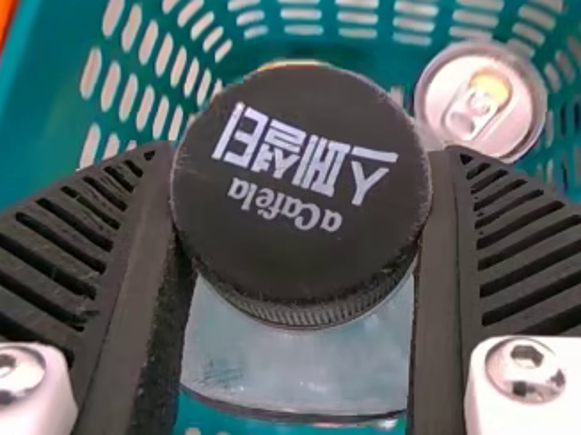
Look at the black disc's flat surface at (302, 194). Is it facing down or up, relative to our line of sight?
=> Up.
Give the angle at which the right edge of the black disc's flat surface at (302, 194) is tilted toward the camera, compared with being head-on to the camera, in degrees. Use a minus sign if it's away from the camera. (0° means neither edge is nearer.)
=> 5
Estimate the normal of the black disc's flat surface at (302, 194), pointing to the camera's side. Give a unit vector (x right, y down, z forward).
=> x=-0.11, y=-0.28, z=-0.95
